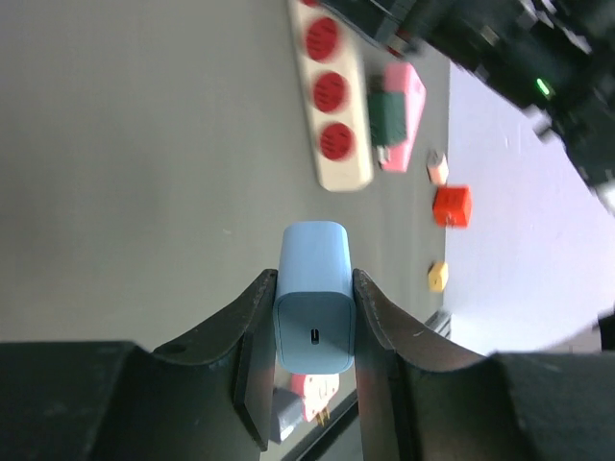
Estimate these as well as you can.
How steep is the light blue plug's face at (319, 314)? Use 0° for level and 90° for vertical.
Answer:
60°
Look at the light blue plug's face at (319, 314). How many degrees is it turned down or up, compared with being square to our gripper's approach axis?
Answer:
Up by 20°
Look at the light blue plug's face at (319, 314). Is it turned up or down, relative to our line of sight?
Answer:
Down
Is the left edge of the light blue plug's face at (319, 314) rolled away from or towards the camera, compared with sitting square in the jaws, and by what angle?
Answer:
0°
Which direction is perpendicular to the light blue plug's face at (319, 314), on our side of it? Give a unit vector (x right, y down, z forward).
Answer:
(-0.02, 0.50, -0.87)
